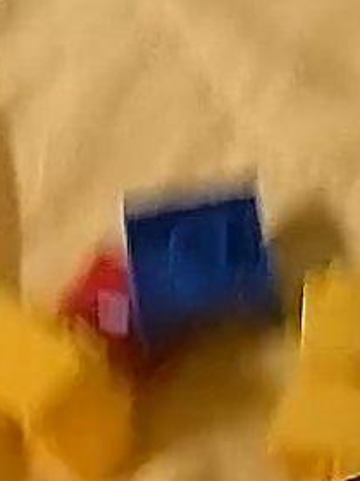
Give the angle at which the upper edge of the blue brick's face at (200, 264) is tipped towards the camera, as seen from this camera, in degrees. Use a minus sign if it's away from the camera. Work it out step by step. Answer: Normal (right, down, forward): [-0.17, -0.54, -0.82]
Result: -32
